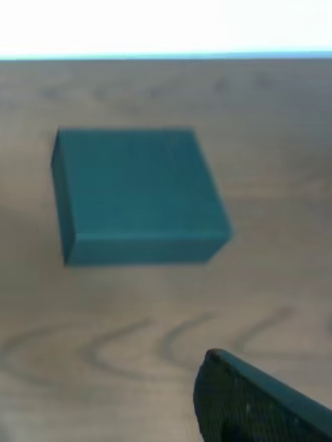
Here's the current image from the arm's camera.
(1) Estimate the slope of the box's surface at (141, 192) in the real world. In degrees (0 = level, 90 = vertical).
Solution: 0°
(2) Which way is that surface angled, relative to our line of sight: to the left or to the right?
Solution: to the right
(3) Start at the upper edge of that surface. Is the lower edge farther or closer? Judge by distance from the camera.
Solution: closer
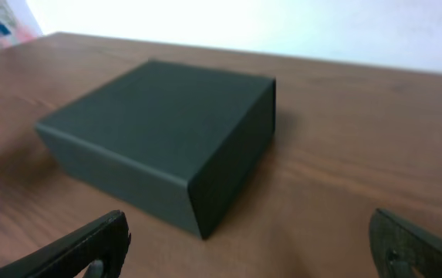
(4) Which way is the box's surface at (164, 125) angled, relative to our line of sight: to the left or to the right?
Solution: to the left
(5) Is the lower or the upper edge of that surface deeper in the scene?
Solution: the upper edge
